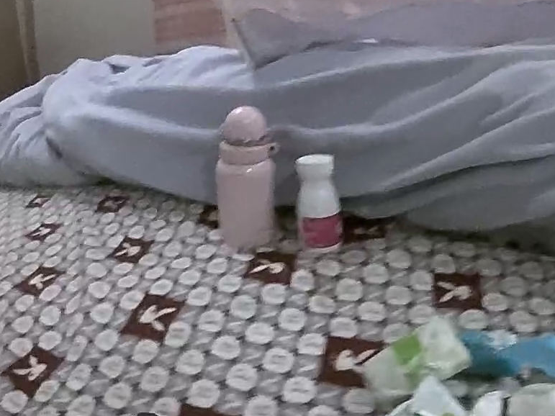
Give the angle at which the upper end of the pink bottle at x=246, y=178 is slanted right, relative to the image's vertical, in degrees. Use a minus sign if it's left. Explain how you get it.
Ends: upper x=248, y=106; lower x=246, y=250
Result: 1
